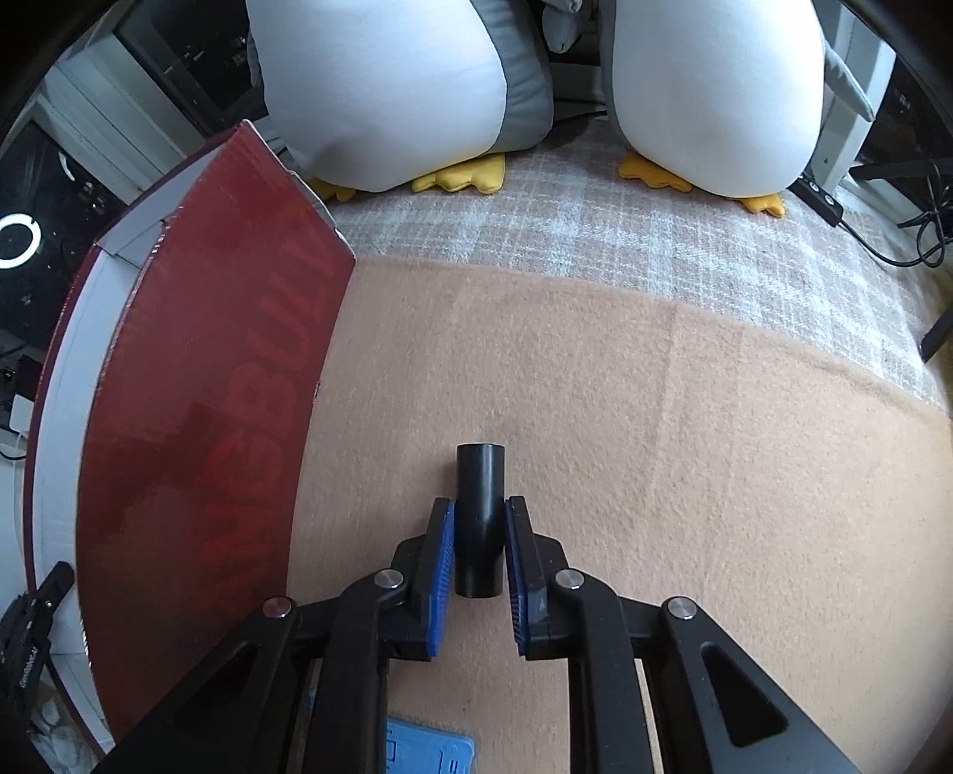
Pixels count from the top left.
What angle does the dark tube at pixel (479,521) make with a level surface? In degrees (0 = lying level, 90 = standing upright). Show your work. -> Ends: lower (477,598); upper (481,443)
Axis, upper to lower (right, down, forward): (-0.03, 0.97, -0.26)
Up: (-0.20, -0.33, -0.92)
Result: 4 deg
